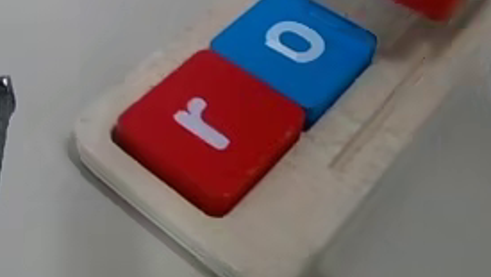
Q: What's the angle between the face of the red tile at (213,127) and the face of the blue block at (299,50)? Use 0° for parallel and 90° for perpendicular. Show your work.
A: Normal (right, down, forward): [0.07, -0.60, -0.80]
Other normal: [0.08, -0.62, -0.78]
Result: 2°
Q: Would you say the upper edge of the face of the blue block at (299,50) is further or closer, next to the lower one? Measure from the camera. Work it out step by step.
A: Normal (right, down, forward): [0.08, -0.62, -0.78]
Result: further
